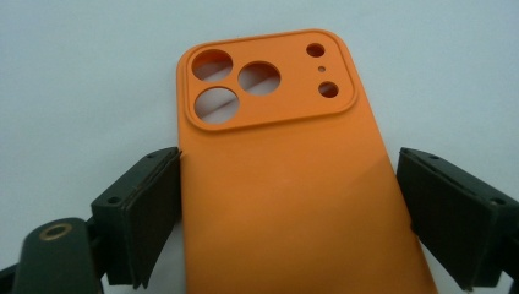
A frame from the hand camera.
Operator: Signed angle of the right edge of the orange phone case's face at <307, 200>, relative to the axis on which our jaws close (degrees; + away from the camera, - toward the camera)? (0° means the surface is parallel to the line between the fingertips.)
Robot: 2
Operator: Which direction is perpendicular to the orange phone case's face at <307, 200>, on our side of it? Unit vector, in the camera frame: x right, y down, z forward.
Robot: x=0.03, y=-0.25, z=-0.97
